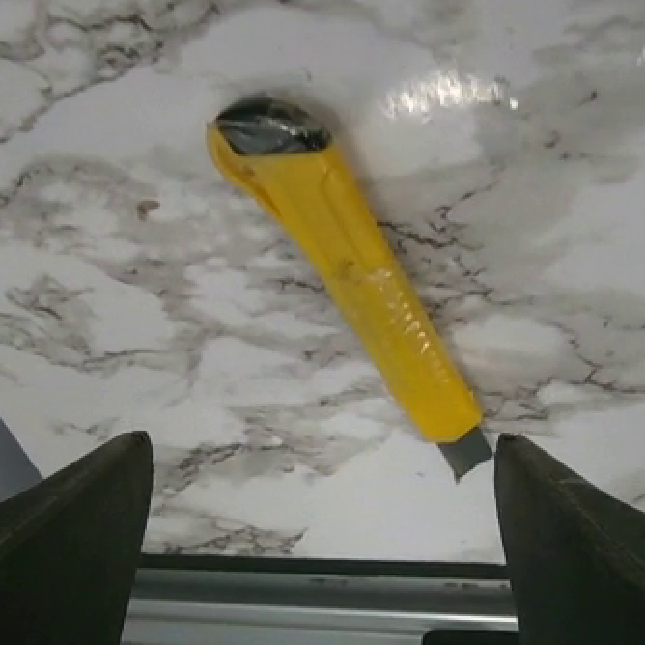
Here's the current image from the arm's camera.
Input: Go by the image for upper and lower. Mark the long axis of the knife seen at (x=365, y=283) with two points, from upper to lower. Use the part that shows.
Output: (x=249, y=93) and (x=477, y=466)
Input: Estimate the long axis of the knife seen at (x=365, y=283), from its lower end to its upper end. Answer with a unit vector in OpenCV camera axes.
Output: [-0.50, -0.74, -0.46]
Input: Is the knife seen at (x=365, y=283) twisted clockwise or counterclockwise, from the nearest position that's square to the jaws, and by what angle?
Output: CCW by 29°
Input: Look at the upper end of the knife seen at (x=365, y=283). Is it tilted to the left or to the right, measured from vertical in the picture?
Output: left
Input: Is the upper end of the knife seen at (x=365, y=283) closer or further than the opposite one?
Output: closer
